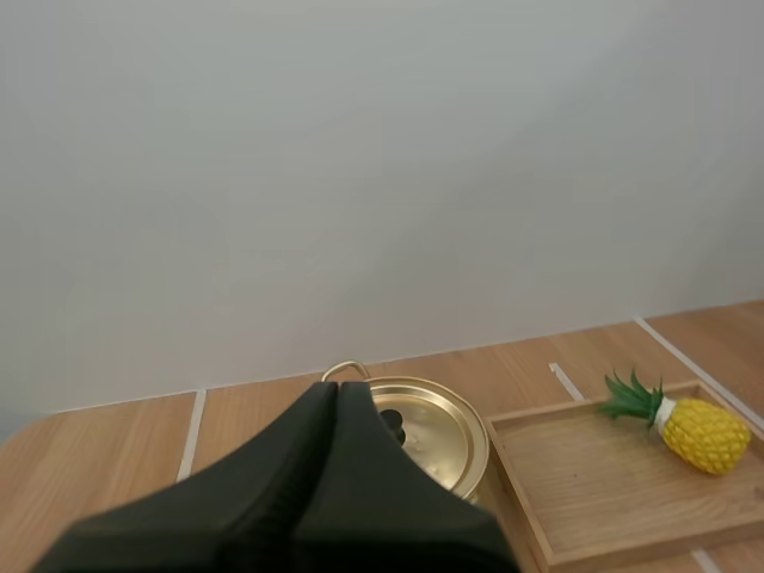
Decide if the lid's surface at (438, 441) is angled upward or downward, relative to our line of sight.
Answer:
Up.
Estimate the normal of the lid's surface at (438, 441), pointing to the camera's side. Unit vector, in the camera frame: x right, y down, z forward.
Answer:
[-0.01, -0.90, -0.44]
